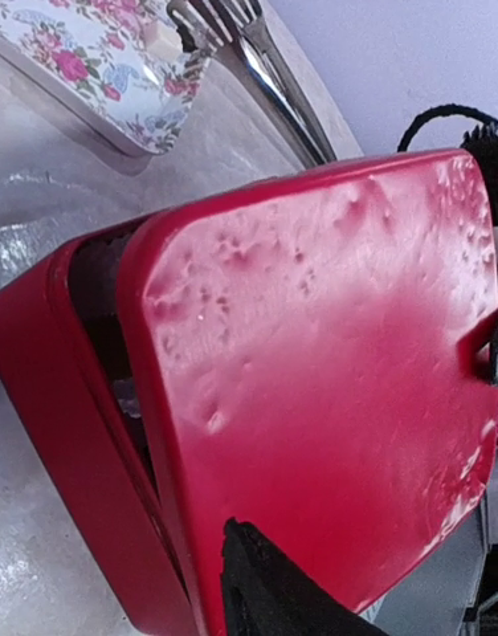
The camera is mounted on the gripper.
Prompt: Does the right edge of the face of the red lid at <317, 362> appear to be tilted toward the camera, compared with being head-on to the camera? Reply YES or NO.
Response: NO

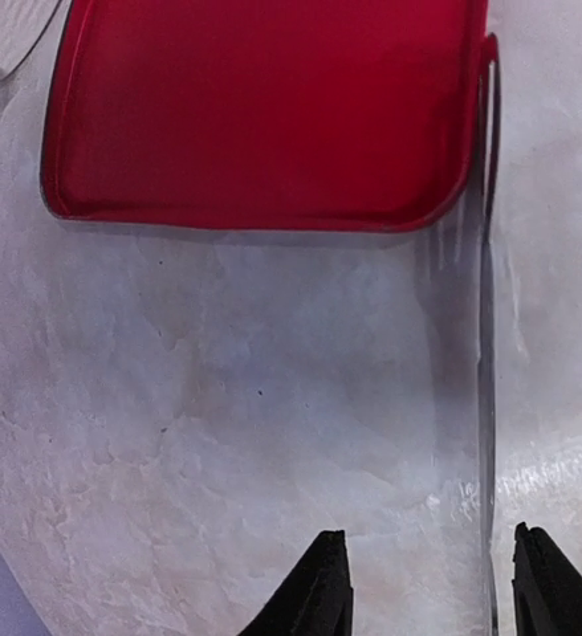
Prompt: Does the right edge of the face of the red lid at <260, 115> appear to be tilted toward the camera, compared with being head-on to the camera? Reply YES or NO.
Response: YES

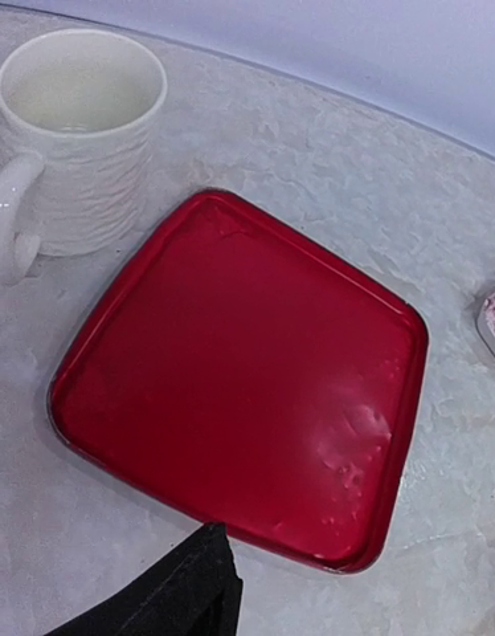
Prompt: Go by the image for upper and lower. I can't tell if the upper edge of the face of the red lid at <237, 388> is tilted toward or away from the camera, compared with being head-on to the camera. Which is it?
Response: away from the camera

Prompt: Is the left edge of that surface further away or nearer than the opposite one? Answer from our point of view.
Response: nearer

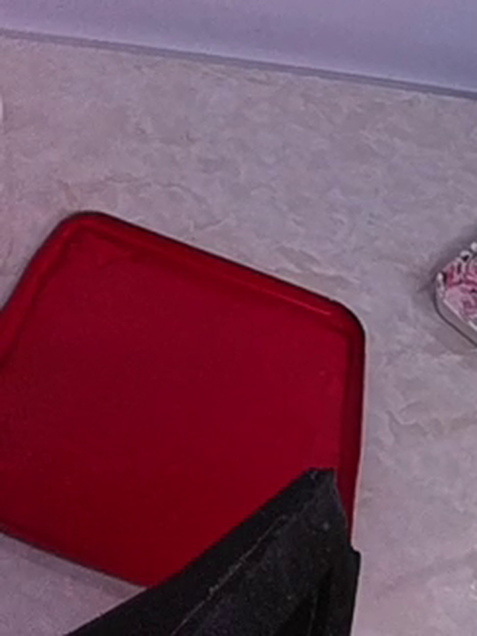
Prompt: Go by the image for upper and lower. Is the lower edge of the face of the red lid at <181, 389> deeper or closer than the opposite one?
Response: closer

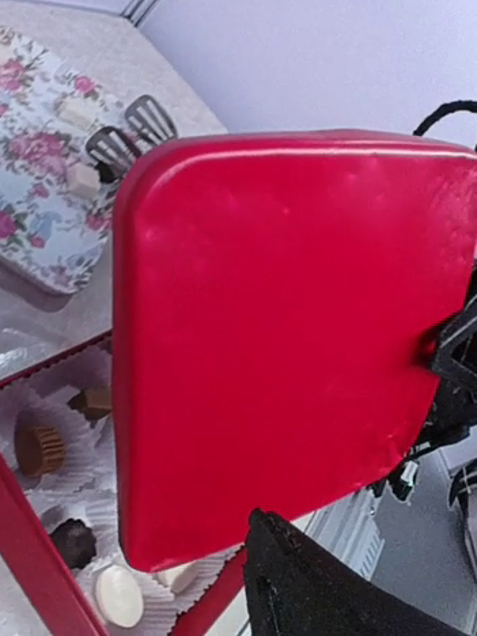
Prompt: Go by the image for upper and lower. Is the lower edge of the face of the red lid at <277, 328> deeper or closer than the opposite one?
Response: deeper

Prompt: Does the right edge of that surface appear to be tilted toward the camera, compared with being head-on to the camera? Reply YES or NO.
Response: NO

